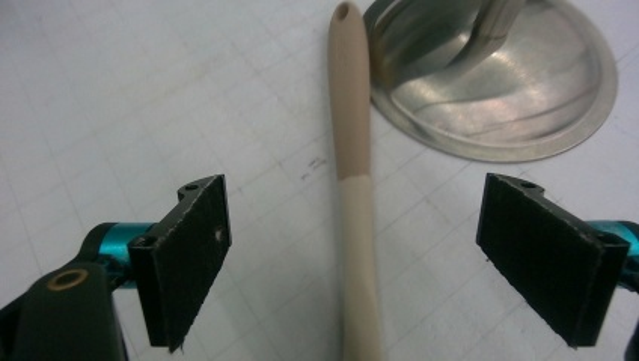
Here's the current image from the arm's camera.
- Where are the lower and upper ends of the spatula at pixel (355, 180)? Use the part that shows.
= (365, 360) and (344, 2)
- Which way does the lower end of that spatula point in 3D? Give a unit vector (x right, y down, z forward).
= [0.02, 0.95, -0.31]
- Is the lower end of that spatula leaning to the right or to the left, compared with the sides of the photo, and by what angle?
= To the right by 3 deg
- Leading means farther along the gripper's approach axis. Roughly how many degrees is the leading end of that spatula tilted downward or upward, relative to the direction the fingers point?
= Upward by 55 deg
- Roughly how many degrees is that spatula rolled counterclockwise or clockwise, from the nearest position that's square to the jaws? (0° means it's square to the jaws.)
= Counterclockwise by 2 deg
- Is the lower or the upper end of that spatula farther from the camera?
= The upper end
